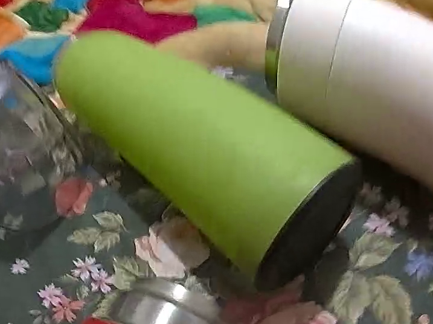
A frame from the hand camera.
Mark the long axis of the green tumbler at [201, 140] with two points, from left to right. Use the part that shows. [64, 48] and [324, 251]
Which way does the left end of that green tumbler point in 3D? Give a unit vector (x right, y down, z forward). x=-0.65, y=-0.54, z=0.53
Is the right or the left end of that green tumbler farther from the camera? Left
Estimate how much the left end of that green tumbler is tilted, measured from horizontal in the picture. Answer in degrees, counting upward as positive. 38
